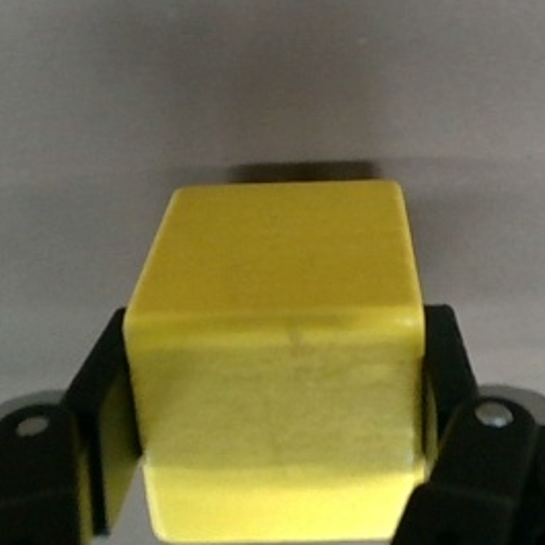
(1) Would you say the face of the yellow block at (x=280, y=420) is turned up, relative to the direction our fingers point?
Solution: no
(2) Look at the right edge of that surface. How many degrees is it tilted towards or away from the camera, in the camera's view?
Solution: 6° towards
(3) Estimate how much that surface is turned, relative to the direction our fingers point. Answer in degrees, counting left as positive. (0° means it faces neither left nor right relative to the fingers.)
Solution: 2
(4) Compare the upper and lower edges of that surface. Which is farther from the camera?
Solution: lower
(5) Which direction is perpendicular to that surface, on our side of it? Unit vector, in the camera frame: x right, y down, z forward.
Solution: [-0.10, 0.54, -0.84]
